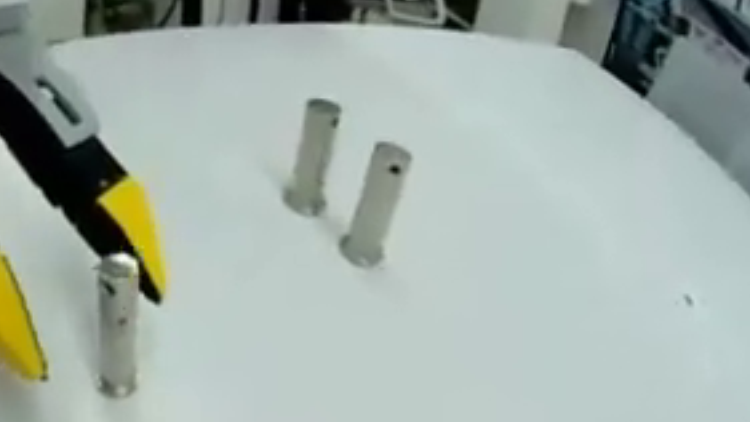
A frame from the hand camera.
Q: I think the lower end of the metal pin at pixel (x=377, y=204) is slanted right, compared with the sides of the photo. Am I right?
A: No.
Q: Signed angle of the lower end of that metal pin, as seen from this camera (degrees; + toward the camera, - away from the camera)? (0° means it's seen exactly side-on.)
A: -31
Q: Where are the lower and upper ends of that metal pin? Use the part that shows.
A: (x=356, y=264) and (x=395, y=144)
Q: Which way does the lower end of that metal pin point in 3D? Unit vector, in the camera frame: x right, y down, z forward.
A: x=-0.29, y=0.80, z=0.52
